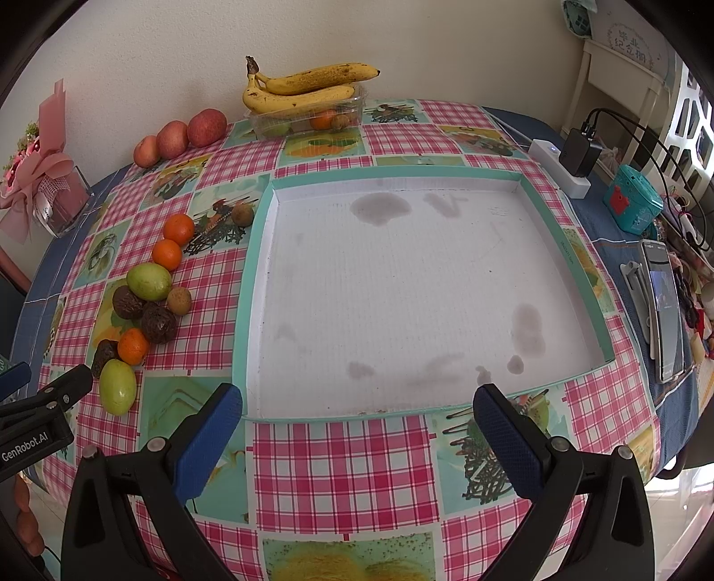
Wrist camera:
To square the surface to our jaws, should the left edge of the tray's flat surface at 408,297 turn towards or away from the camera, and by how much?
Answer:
turn it towards the camera by 3°
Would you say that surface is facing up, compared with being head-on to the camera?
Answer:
yes
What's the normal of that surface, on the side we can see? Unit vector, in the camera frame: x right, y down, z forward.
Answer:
[-0.05, -0.51, -0.86]
